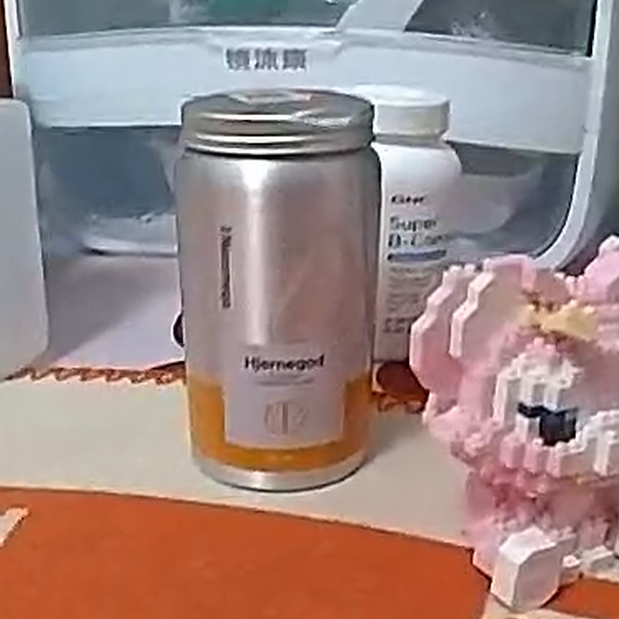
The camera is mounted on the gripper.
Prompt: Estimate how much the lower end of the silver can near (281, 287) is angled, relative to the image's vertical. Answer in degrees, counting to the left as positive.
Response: -3

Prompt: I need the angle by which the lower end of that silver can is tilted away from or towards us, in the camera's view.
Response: 17 degrees away from us

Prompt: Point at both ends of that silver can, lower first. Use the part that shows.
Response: (290, 489) and (272, 89)

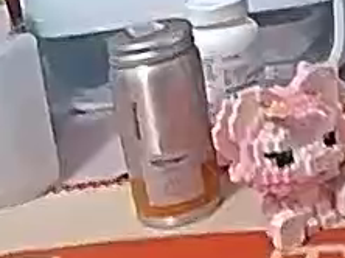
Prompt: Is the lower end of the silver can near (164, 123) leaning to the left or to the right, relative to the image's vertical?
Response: to the right

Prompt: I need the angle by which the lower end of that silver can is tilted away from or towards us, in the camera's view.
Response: 17 degrees away from us

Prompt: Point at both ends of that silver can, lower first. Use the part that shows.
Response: (181, 223) and (149, 22)

